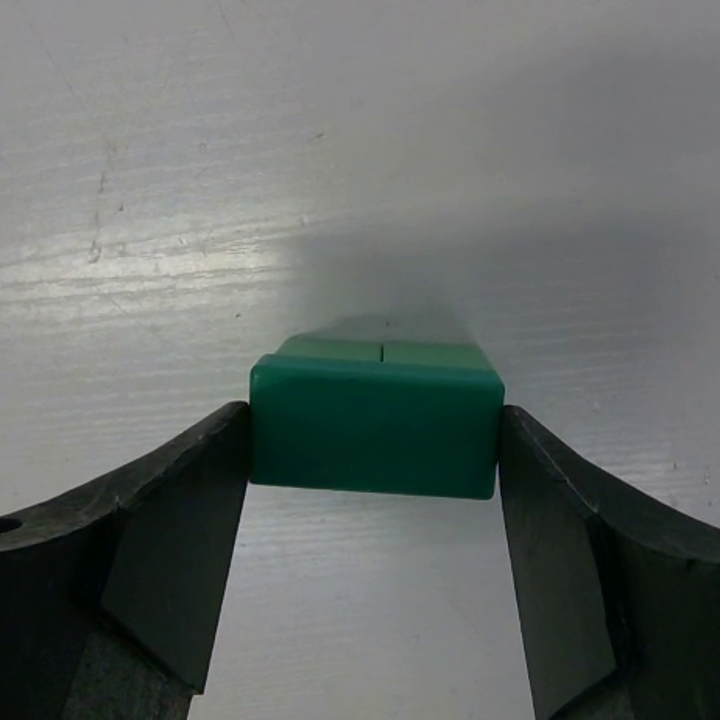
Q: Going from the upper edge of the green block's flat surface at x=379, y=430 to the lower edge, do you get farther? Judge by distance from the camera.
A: Yes
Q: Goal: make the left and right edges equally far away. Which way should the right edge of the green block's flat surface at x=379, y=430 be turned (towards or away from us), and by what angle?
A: Turn it away from us by 2 degrees
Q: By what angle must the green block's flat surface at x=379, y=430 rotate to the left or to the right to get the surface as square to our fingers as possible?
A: 0 degrees
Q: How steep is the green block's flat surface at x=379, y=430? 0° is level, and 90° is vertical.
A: 1 degree
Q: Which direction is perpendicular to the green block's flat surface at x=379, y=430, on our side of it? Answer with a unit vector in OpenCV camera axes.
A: (-0.07, 0.24, -0.97)
